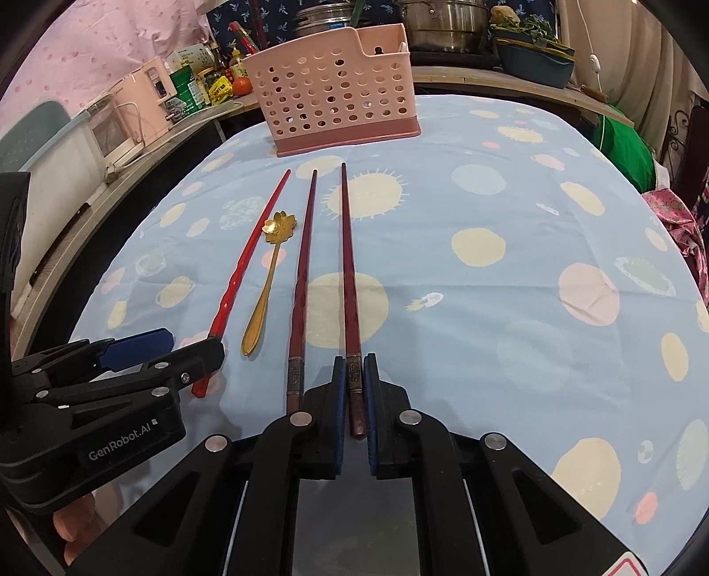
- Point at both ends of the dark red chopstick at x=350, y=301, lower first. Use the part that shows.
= x=358, y=439 and x=343, y=162
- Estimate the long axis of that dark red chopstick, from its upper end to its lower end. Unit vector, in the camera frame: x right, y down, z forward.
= x=0.05, y=0.76, z=-0.64
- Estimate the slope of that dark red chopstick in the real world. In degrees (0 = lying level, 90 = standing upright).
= 1 degree
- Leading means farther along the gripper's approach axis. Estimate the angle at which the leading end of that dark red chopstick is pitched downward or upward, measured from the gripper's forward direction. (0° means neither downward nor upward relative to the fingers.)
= 37 degrees up
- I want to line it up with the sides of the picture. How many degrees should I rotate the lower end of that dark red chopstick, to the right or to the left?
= turn it 3 degrees left
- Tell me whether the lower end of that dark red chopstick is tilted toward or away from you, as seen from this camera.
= toward
